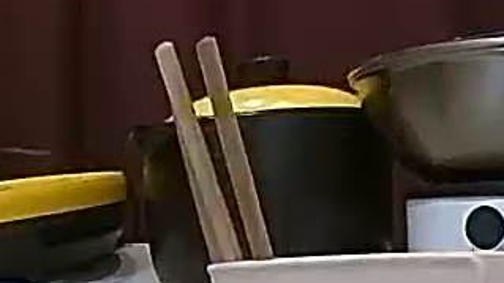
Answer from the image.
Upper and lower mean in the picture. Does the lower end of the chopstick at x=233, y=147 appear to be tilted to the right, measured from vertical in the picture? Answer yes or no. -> Yes
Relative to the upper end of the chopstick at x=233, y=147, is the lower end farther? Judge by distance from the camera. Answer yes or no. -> Yes
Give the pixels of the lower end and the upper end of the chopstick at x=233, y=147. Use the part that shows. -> x=262, y=259 and x=205, y=36
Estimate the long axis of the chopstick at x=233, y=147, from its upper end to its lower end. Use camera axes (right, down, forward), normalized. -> (0.25, 0.95, 0.19)
